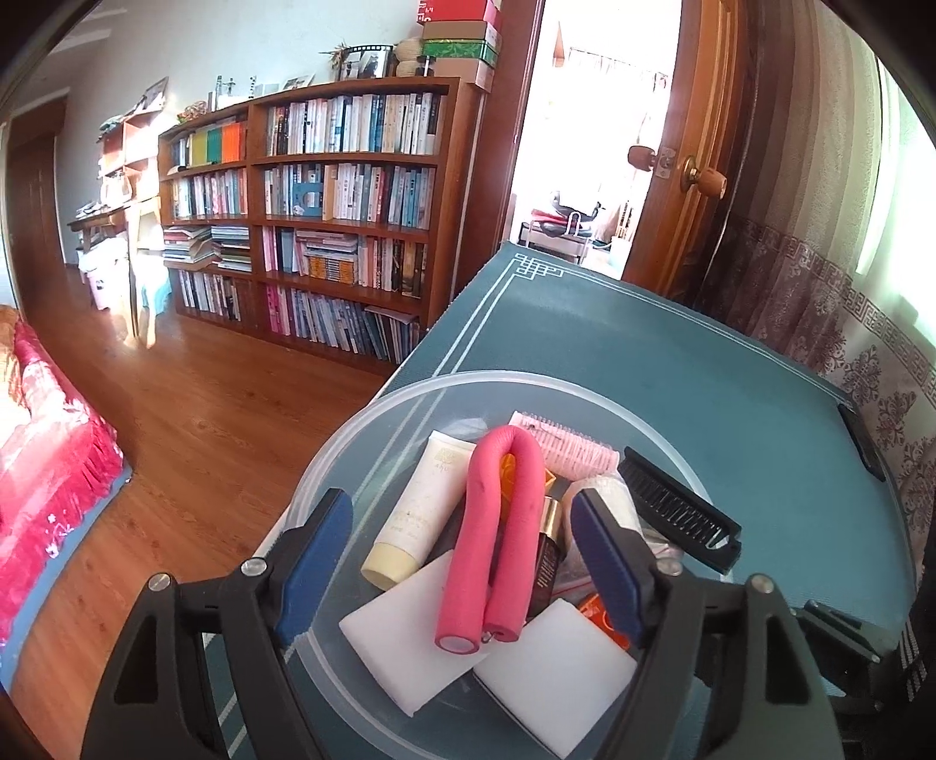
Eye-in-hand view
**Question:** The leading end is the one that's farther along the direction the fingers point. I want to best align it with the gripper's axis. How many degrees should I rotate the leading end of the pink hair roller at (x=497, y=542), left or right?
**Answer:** Turn it 12° left

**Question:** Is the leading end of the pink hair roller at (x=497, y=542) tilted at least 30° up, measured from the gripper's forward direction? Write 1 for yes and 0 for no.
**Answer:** 0

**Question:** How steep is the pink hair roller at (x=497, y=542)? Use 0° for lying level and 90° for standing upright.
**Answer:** 7°

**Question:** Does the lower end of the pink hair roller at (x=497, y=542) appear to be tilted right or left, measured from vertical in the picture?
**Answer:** Left

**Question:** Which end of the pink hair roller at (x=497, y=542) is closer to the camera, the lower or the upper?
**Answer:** Lower

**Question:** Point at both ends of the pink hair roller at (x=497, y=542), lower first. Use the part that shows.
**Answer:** (x=476, y=657) and (x=513, y=425)

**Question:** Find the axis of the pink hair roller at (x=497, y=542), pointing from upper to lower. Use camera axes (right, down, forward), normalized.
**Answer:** x=-0.17, y=0.50, z=-0.85

